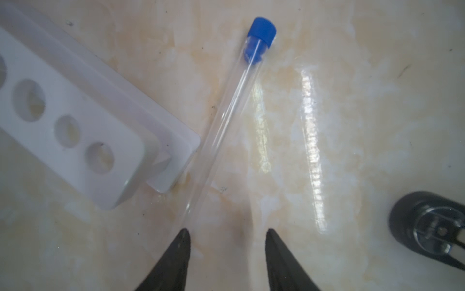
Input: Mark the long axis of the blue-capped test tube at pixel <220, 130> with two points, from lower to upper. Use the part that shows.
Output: <178, 233> and <265, 18>
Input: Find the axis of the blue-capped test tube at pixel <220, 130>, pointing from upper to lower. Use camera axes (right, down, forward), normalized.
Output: x=-0.41, y=0.91, z=0.11
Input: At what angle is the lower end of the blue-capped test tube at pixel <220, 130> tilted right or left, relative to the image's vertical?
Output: 22° left
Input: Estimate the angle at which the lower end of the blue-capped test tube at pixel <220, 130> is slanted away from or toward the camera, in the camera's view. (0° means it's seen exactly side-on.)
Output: 5° away from the camera
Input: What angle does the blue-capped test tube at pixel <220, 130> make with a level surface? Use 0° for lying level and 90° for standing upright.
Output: 0°
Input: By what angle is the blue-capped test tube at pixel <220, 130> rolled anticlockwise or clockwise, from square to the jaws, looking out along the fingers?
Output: 25° clockwise
